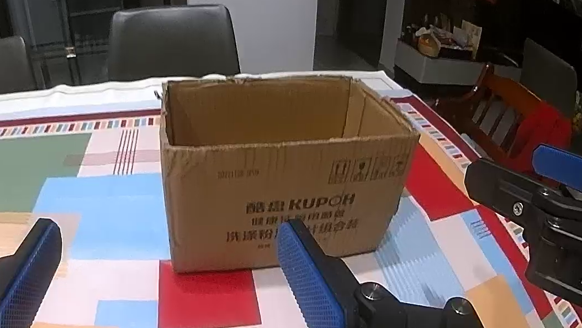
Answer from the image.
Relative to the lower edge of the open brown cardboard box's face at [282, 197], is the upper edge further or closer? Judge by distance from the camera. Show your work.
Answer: Normal (right, down, forward): (0.27, 0.57, -0.77)
Result: Closer
